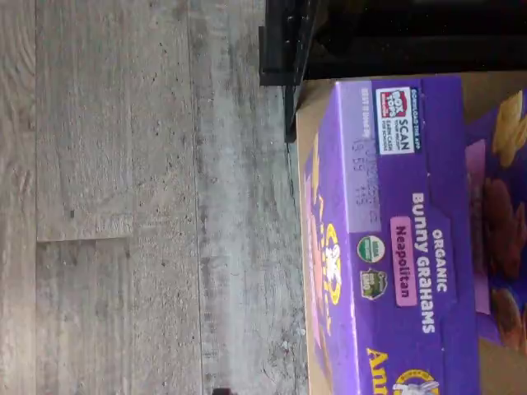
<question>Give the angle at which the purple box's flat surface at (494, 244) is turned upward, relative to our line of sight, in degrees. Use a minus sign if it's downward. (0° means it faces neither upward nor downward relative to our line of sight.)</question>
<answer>-4</answer>
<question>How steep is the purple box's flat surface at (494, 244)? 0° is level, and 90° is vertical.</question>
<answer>88°</answer>
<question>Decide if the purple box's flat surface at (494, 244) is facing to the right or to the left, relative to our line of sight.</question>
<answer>left</answer>
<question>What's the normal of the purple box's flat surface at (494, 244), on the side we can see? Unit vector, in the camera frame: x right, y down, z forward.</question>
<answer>(-1.00, 0.01, 0.02)</answer>
